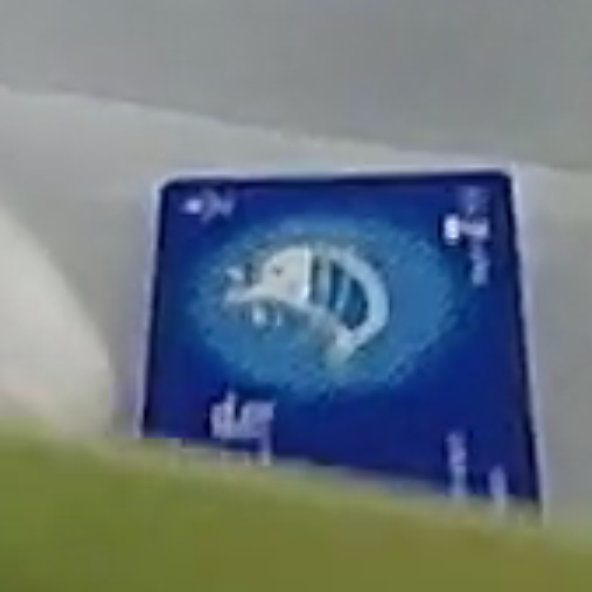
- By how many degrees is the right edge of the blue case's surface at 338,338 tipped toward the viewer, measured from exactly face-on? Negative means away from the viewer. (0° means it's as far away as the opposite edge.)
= 6
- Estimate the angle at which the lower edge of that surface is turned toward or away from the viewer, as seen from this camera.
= toward the viewer by 44°
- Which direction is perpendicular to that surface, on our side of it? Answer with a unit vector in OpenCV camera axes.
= x=-0.08, y=-0.71, z=-0.70
